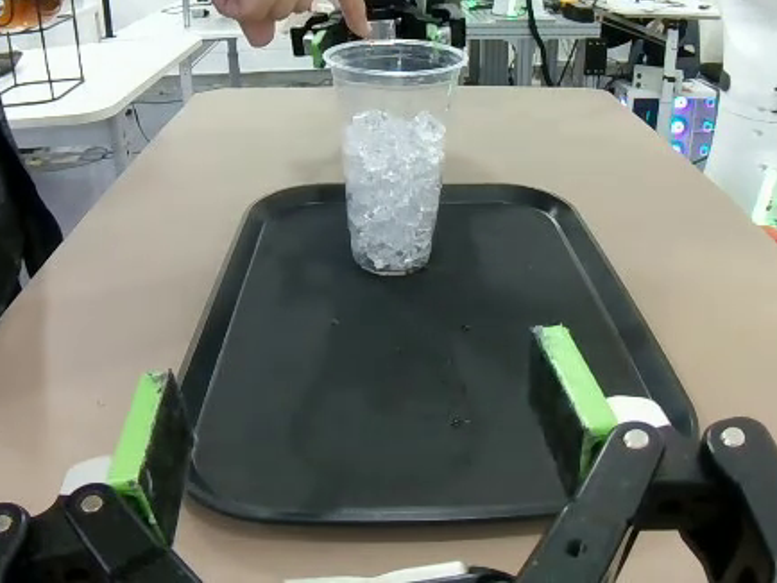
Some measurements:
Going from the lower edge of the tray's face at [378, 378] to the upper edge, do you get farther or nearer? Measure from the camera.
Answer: farther
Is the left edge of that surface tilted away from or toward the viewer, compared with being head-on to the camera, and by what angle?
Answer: 0°
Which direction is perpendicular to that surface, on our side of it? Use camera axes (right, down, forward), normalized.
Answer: x=0.00, y=-0.83, z=-0.55
